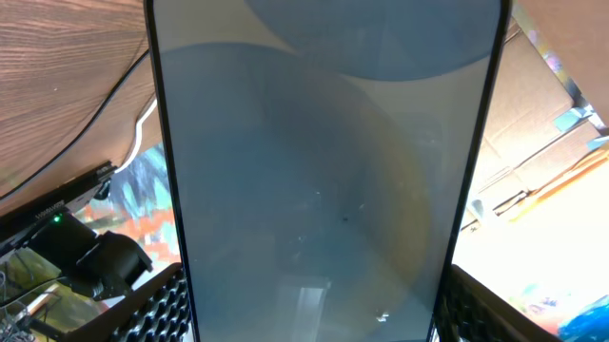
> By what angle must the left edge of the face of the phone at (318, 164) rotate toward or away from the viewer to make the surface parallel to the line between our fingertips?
turn it toward the viewer by 3°
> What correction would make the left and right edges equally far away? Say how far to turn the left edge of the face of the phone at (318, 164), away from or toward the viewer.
turn it toward the viewer by 1°
